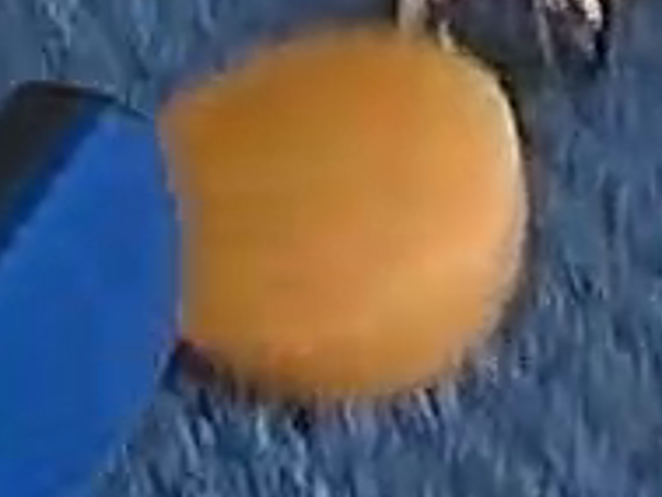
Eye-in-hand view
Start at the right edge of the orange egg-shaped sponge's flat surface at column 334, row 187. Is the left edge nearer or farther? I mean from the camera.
Farther

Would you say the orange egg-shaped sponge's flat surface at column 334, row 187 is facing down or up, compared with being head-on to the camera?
Up

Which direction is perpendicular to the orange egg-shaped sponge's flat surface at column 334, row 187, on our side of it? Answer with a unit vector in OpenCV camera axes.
[-0.29, -0.62, -0.73]

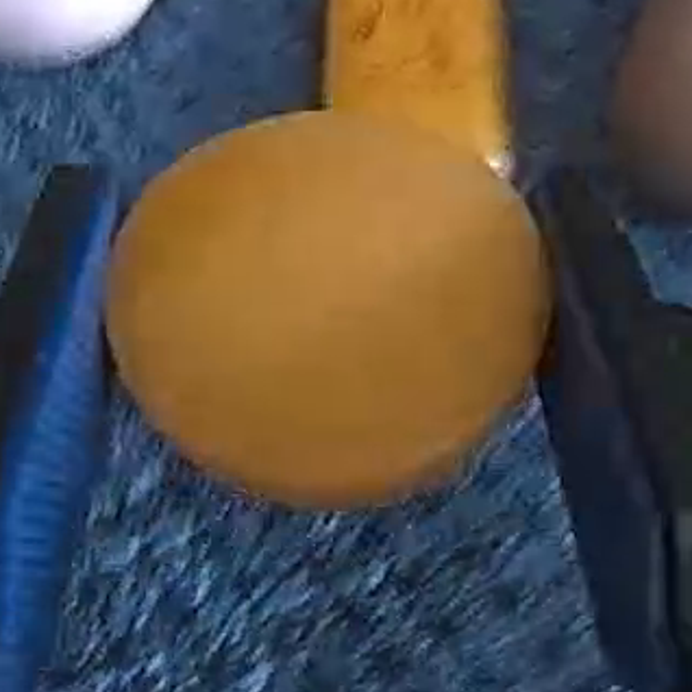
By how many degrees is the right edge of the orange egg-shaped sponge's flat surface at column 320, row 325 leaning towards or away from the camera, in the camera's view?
Towards the camera by 3 deg

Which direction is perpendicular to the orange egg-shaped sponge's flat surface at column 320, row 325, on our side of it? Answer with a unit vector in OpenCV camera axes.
[-0.04, -0.27, -0.96]

